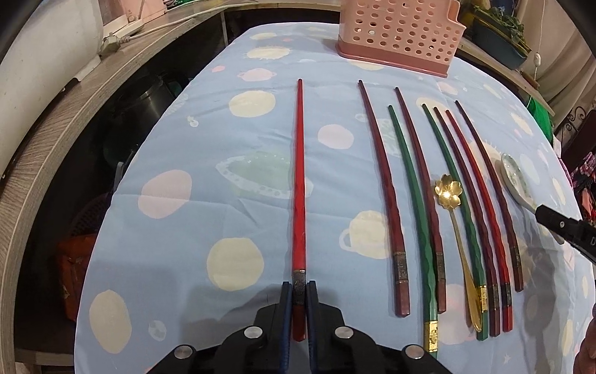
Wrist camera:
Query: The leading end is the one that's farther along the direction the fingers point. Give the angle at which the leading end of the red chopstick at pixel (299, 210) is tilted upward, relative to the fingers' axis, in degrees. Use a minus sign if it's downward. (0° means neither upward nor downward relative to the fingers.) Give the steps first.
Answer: Ends: upper (299, 79); lower (298, 341)
Axis, lower to upper (right, down, forward): (0.01, -0.82, 0.57)
Fingers: (-0.01, -0.09, 1.00)
Result: 51
